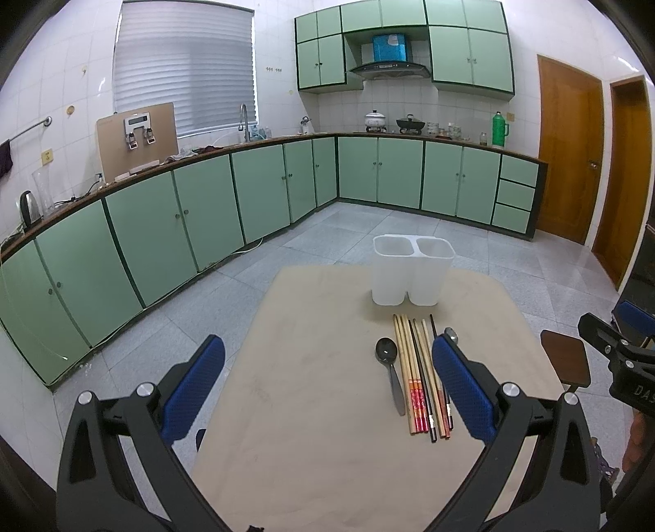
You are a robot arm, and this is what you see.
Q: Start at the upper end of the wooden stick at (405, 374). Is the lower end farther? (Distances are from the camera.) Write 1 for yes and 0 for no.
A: 0
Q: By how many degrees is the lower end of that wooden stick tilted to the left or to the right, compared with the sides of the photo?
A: right by 8 degrees
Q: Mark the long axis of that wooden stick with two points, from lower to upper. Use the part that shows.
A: (412, 433) and (395, 314)
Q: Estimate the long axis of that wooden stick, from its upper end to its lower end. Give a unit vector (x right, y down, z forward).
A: (-0.08, 0.53, -0.84)
